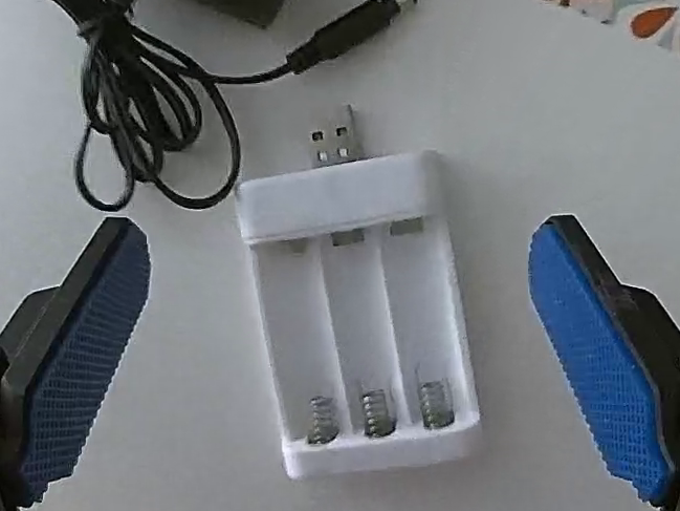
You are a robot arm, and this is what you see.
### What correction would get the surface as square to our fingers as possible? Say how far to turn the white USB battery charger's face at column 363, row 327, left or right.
turn it 8 degrees right

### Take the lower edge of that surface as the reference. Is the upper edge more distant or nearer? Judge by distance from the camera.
nearer

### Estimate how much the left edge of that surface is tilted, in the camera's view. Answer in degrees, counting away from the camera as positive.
5

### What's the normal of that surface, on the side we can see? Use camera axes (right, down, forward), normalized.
[-0.12, 0.12, -0.99]

